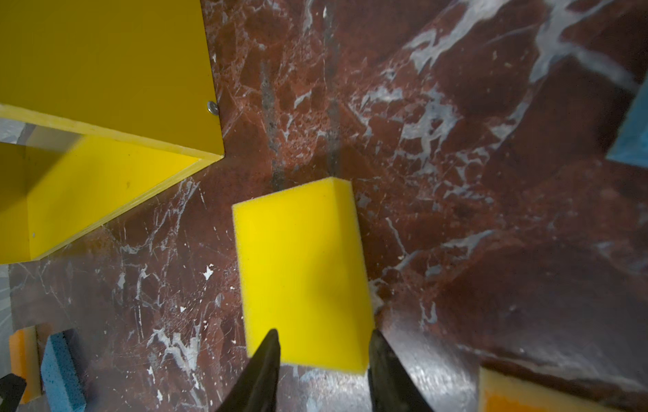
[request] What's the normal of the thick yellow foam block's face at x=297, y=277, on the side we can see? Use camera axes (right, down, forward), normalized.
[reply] x=-0.46, y=0.00, z=-0.89
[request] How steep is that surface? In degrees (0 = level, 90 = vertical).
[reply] 0 deg
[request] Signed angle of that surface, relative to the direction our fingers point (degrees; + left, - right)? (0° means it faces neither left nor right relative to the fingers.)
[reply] 32
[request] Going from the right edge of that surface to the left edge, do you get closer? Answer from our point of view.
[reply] no
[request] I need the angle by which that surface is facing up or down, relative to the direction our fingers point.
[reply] up by 27 deg
